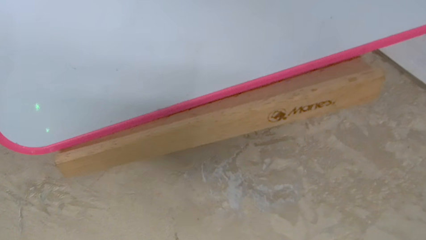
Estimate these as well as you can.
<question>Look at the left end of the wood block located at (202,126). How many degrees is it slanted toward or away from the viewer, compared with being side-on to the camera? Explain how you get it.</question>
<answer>Ends: left (56,166); right (384,75)
Axis, right to left (right, down, forward): x=-0.96, y=0.25, z=-0.10
Result: 4 deg toward</answer>
